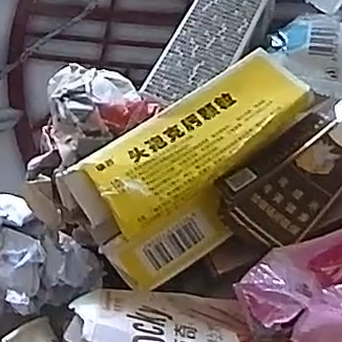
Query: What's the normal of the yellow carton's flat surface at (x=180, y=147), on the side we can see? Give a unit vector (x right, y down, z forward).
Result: (-0.04, -0.48, -0.88)
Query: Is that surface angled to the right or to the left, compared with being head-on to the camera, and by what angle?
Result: Left by 2°.
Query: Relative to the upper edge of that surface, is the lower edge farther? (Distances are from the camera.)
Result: Nope.
